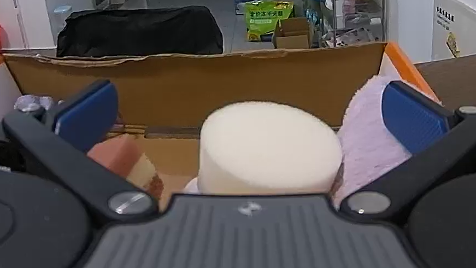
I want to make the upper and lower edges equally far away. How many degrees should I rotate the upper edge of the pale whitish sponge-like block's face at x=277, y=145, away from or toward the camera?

turn it 49 degrees toward the camera

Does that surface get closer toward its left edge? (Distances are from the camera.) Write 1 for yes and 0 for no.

1

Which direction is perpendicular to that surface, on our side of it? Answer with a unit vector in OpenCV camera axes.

[0.14, -0.76, -0.64]

